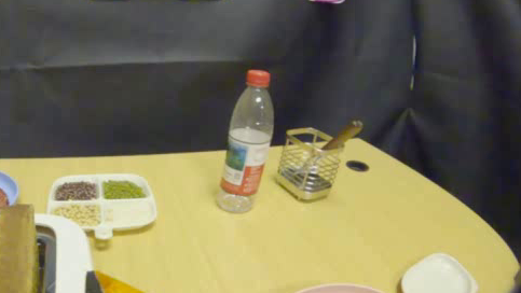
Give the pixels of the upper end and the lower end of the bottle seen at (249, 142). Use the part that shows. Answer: (256, 70) and (234, 212)
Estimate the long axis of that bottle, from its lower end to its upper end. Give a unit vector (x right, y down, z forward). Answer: (0.14, -0.96, -0.24)
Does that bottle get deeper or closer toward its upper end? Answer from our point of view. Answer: Closer.
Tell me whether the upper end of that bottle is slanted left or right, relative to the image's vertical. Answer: Right.
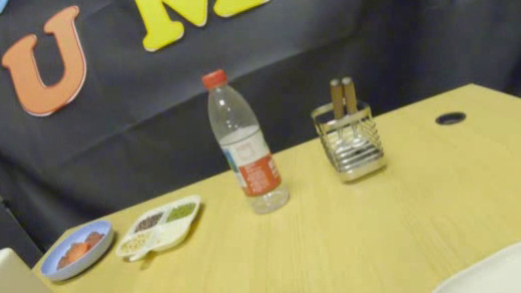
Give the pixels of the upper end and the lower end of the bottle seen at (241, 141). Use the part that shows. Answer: (211, 72) and (274, 210)
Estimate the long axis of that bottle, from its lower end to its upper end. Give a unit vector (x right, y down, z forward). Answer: (-0.36, -0.91, -0.18)
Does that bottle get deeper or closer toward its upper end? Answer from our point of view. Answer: Closer.
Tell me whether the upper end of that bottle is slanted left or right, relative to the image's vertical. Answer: Left.
